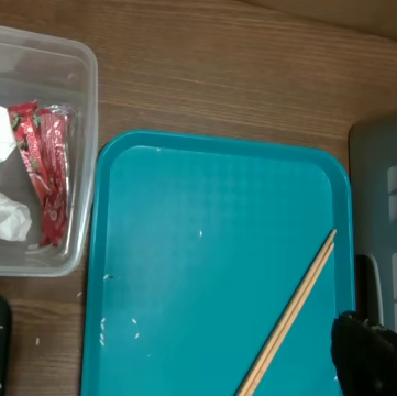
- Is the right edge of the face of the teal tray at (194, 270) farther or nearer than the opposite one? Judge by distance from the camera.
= farther
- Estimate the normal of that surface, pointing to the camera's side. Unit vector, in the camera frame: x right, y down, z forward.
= x=0.31, y=-0.15, z=-0.94
